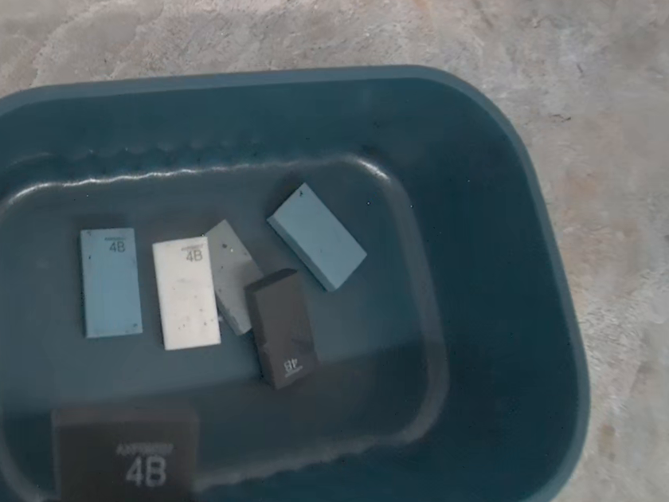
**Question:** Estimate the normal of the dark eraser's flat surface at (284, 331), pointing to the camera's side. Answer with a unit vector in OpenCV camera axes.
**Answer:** (0.65, 0.12, -0.75)

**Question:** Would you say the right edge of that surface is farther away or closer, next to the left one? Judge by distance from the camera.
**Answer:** Farther away

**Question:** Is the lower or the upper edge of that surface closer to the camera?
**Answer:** The upper edge

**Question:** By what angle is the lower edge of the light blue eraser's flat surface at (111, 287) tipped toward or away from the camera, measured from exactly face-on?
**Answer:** Toward the camera by 5°

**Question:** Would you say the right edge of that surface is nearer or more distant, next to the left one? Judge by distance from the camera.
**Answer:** More distant

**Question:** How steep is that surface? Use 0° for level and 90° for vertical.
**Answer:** 2°

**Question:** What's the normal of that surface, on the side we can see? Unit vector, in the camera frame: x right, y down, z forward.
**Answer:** (0.54, -0.16, -0.83)

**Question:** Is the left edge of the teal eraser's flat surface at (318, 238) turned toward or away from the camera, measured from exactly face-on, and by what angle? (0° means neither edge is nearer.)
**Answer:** Toward the camera by 29°

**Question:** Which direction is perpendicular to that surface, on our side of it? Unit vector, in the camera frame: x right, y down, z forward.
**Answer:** (0.50, -0.16, -0.85)

